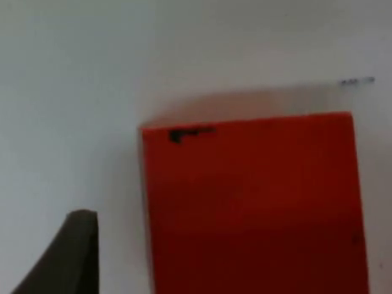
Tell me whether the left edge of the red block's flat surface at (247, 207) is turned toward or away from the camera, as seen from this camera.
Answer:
Toward.
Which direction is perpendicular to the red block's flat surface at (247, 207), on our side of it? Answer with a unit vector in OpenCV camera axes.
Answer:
(0.18, 0.04, -0.98)
